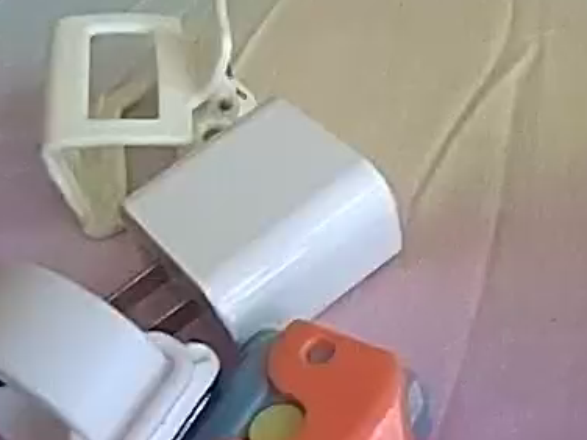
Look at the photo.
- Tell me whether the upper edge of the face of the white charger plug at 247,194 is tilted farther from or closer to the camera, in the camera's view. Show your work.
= Normal (right, down, forward): (-0.17, -0.64, -0.75)
Result: farther from the camera
